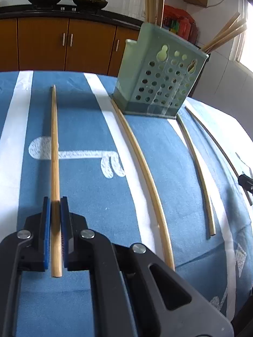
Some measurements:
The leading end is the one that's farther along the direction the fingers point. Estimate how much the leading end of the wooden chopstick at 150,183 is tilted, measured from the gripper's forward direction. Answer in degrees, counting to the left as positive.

2

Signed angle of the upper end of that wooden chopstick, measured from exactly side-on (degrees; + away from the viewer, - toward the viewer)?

33

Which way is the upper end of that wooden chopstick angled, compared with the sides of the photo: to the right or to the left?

To the left.

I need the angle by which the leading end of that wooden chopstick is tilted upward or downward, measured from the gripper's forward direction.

36° upward.

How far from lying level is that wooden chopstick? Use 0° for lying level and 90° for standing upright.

0°.

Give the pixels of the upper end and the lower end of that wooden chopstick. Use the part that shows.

111,99 and 171,271

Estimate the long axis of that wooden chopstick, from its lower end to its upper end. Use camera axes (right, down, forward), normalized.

(-0.28, -0.81, 0.52)

